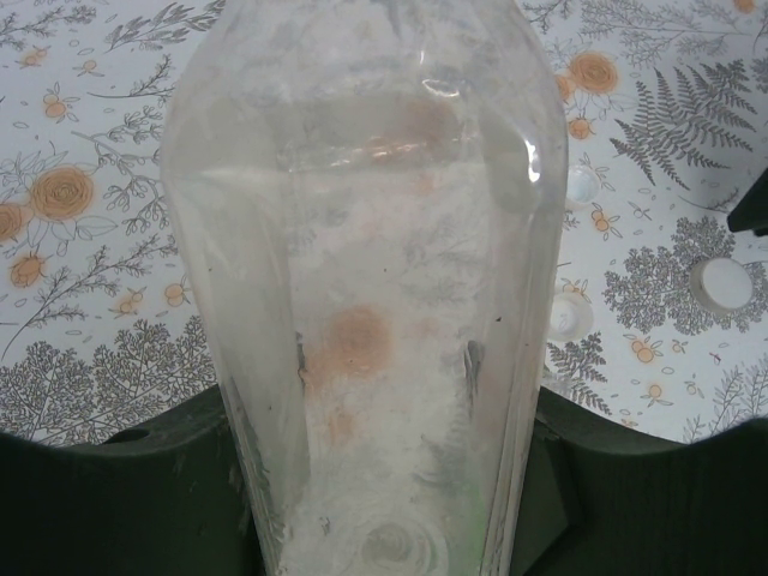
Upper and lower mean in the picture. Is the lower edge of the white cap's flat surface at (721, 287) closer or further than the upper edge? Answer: Closer
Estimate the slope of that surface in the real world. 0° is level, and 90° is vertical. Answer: 1°
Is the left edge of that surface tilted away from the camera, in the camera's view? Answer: No
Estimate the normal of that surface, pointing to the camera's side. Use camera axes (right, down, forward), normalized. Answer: [0.09, -0.27, -0.96]
